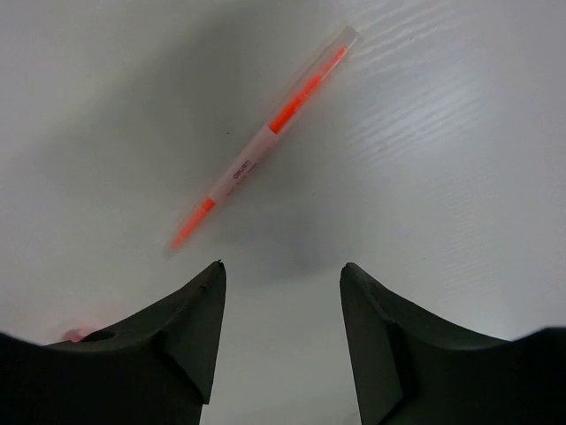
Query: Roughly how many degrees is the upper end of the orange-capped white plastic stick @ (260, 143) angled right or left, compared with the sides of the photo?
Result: 40° right
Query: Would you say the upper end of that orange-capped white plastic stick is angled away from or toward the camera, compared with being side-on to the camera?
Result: Toward the camera
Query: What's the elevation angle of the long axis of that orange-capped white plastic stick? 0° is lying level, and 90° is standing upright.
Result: 3°
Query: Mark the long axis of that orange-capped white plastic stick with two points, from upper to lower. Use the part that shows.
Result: (354, 30) and (172, 249)
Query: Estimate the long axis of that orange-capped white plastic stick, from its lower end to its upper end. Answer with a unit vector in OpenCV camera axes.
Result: (0.63, -0.65, -0.42)
